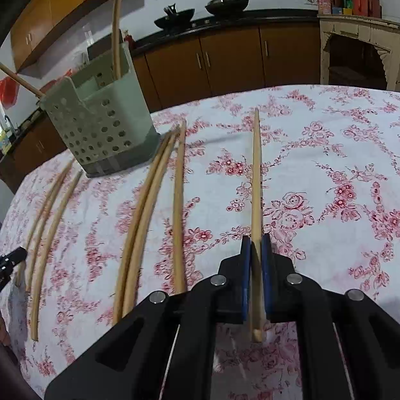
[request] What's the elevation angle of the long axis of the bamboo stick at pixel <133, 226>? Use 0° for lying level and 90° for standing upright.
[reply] 0 deg
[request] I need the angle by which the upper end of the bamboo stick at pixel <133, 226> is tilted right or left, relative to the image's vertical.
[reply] 15 deg right
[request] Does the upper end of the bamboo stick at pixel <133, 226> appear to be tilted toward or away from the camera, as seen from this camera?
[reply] away
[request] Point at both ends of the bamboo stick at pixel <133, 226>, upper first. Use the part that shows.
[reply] <170, 131> and <116, 326>
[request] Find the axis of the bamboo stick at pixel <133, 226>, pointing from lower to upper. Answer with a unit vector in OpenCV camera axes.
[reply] [0.11, -0.78, 0.61]
